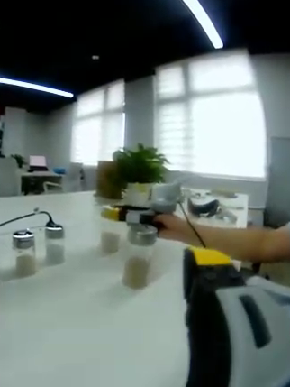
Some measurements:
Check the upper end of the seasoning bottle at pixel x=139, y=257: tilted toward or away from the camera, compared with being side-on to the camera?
toward the camera
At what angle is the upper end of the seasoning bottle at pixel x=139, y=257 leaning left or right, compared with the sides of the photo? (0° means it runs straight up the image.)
10° right
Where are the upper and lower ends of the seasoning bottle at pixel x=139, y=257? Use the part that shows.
x=144, y=225 and x=133, y=288
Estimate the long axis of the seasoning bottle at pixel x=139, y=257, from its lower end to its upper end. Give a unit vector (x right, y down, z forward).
[0.08, -0.98, -0.16]
